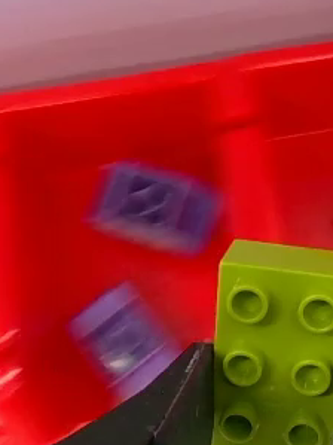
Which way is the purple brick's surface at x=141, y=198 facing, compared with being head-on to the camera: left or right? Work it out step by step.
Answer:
Normal (right, down, forward): x=-0.28, y=-0.09, z=-0.96
Result: Left
